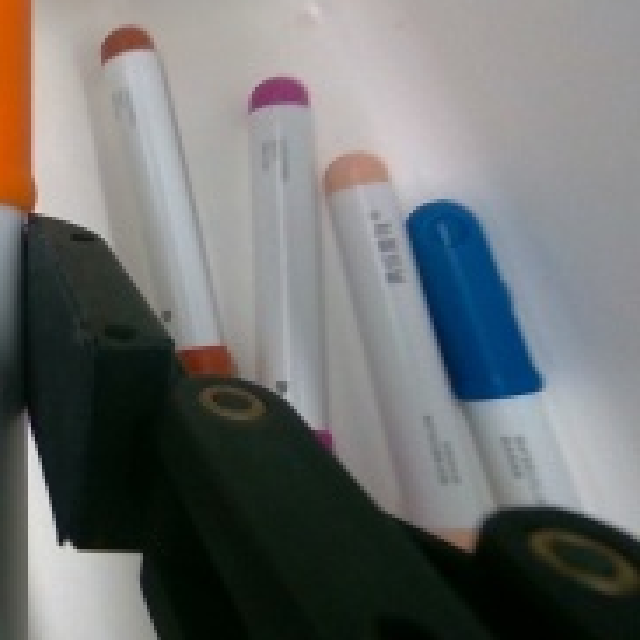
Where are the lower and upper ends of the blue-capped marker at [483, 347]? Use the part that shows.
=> [542, 506] and [432, 204]
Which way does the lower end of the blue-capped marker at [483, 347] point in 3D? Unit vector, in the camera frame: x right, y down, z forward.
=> (0.24, 0.97, -0.03)
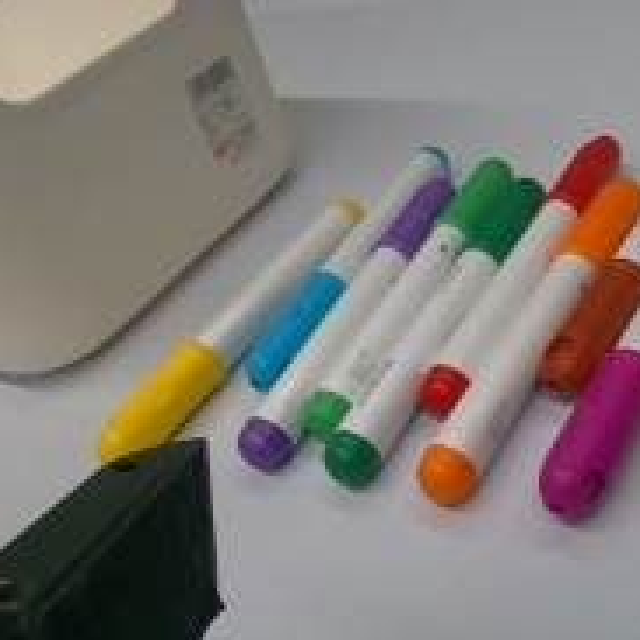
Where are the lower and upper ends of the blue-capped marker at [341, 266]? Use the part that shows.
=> [249, 383] and [436, 146]
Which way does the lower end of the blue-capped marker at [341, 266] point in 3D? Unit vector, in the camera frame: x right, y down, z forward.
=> (-0.49, 0.64, -0.59)
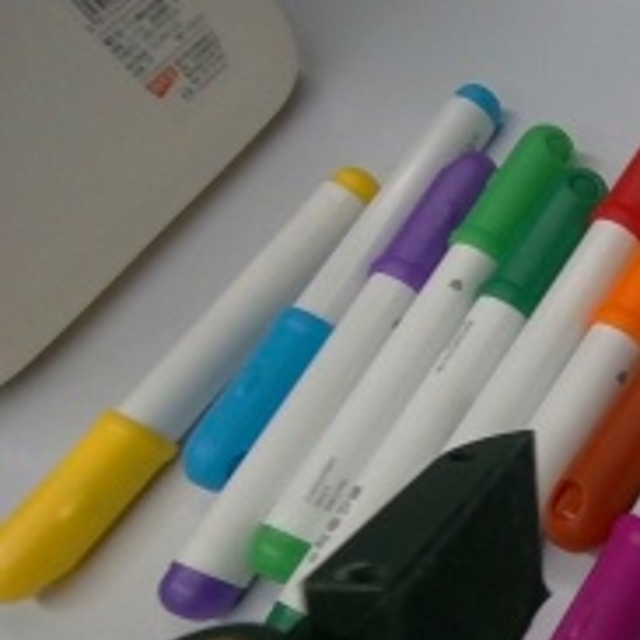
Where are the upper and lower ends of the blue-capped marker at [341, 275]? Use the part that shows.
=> [482, 85] and [190, 481]
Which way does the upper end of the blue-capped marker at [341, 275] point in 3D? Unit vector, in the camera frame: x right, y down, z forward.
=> (0.53, -0.80, 0.29)
